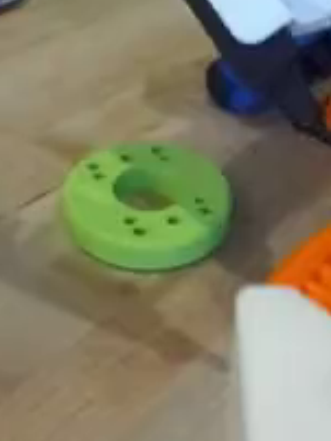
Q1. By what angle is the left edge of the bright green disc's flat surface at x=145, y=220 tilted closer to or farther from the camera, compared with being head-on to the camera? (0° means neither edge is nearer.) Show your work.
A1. Normal (right, down, forward): (0.04, -0.74, -0.67)
Result: closer to the camera by 2°

